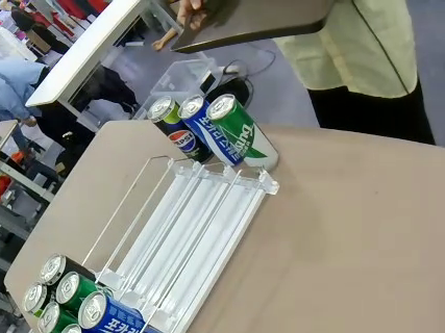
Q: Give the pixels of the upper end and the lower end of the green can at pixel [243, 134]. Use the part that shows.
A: [215, 99] and [271, 169]
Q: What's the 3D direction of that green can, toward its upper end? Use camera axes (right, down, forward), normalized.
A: [-0.58, -0.67, -0.45]
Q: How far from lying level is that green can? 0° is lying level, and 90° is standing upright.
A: 79°
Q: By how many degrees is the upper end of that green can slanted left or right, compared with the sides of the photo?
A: Left by 39°
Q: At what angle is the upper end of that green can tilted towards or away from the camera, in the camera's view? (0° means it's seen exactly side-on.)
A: Towards by 26°
